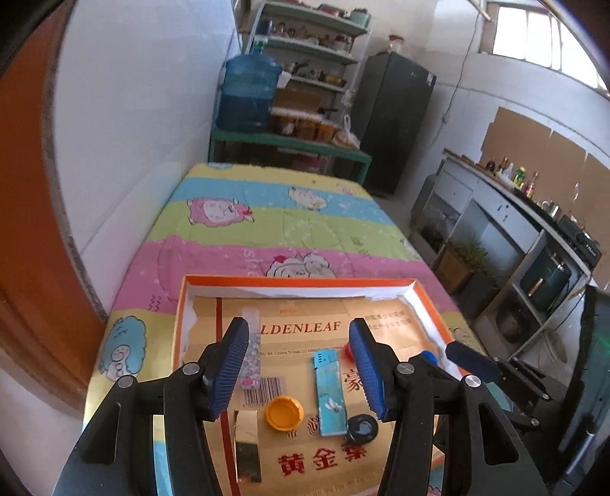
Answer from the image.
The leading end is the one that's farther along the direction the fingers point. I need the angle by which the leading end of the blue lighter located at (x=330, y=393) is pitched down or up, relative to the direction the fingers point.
28° up
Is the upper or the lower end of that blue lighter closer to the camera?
the lower end
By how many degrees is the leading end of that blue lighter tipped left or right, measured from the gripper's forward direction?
3° left
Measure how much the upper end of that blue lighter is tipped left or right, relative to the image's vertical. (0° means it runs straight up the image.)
6° left
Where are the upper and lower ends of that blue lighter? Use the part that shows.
(x=324, y=349) and (x=334, y=436)
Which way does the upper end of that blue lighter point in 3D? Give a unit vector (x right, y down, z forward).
x=-0.07, y=-0.64, z=0.77
